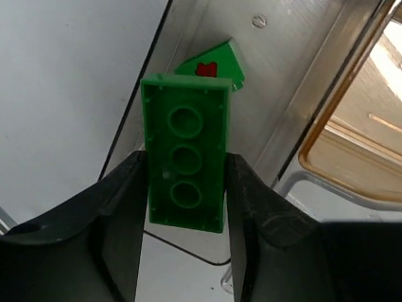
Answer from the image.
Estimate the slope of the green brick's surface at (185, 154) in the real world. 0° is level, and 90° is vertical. 3°
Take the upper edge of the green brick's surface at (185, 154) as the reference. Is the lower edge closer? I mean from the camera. No
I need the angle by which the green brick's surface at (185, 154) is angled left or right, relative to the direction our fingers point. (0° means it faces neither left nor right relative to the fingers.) 8° left
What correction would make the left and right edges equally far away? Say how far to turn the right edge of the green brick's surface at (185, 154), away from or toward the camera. Turn it 10° away from the camera
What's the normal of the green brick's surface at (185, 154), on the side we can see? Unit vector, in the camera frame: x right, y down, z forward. [-0.13, 0.42, -0.90]
